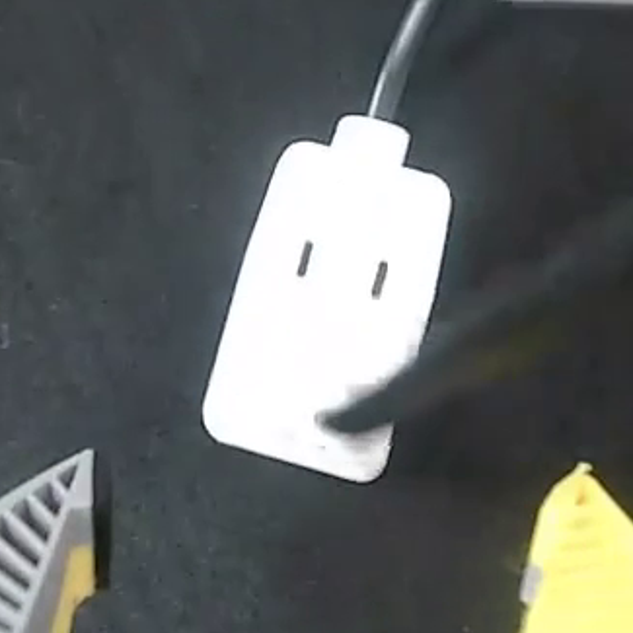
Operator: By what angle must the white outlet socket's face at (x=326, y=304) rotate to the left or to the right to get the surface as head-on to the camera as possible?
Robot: turn it left by 6°
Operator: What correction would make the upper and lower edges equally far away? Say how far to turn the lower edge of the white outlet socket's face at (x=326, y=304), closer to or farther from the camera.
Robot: turn it farther from the camera by 2°
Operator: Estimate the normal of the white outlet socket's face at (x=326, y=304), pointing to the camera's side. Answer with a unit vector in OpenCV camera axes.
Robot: (0.09, -0.03, -1.00)
